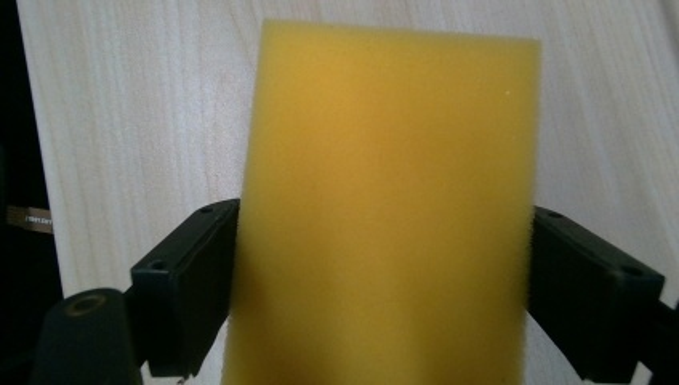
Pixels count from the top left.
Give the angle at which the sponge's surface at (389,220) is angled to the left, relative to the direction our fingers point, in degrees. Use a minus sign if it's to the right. 2
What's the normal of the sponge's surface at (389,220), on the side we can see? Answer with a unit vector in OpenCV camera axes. (-0.02, -0.04, -1.00)
